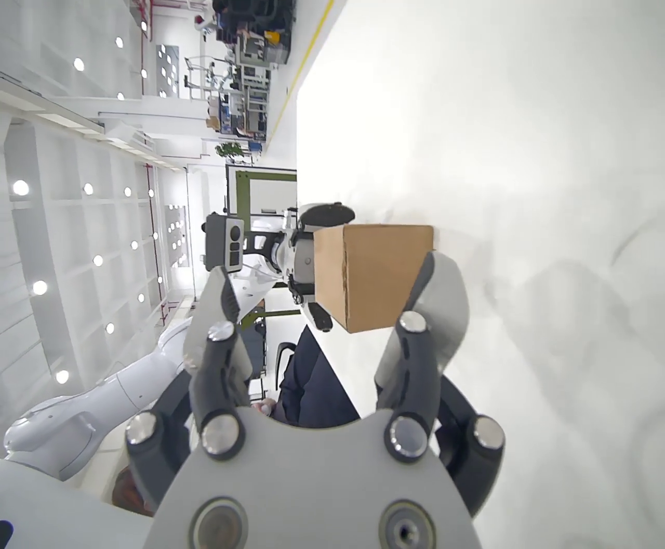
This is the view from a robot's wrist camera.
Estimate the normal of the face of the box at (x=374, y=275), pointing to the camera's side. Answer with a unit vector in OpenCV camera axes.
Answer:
x=0.24, y=0.15, z=-0.96
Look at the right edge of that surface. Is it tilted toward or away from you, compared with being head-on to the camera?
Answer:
Away
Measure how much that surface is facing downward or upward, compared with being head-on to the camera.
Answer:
Down by 10 degrees
